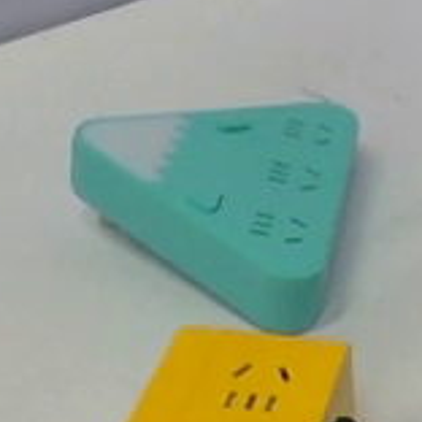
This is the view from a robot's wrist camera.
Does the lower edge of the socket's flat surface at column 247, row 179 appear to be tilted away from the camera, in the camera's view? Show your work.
Normal (right, down, forward): [0.09, -0.80, -0.59]
Result: No
